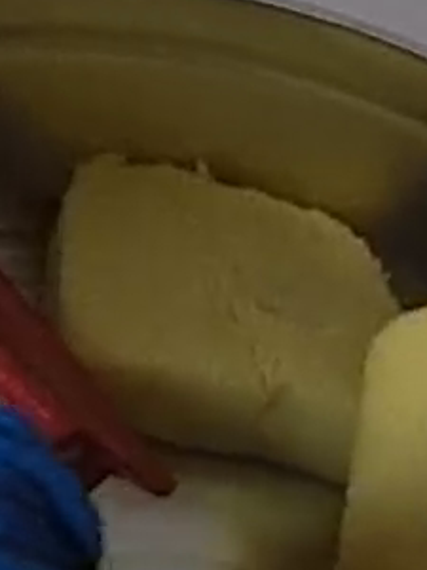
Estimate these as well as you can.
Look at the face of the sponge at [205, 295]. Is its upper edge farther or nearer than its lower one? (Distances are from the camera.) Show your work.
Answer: Normal (right, down, forward): (0.32, -0.54, -0.78)
Result: farther
